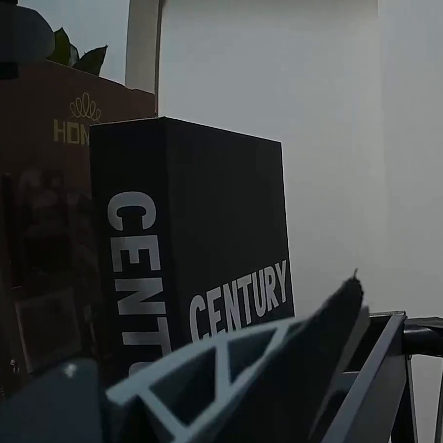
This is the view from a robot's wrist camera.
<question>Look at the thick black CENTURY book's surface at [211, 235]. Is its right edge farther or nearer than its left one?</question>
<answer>farther</answer>
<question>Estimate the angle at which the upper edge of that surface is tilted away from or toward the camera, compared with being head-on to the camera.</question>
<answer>5 degrees away</answer>
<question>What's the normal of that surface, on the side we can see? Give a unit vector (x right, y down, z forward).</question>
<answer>[0.88, -0.05, -0.46]</answer>
